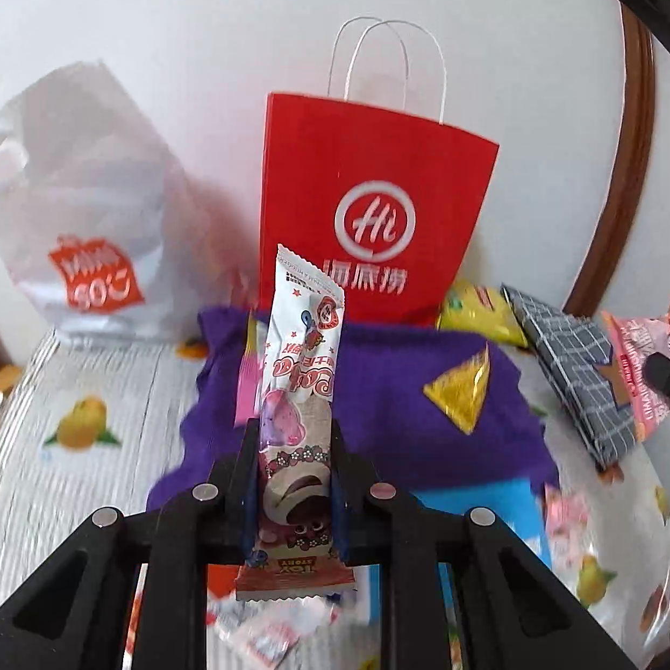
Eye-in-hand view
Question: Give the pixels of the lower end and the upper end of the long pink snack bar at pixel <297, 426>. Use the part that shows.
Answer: <290, 603> and <303, 246>

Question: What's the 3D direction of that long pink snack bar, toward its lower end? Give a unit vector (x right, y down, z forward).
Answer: (0.00, 0.94, -0.33)

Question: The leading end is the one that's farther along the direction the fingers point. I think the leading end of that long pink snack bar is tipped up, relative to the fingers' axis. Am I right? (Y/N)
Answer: Y

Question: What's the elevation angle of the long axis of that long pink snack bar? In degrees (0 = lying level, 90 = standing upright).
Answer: 31 degrees

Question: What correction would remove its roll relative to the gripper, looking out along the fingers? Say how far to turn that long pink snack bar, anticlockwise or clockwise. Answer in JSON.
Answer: {"turn": "anticlockwise", "degrees": 3}

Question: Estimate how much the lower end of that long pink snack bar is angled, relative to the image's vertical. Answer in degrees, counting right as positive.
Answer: -2

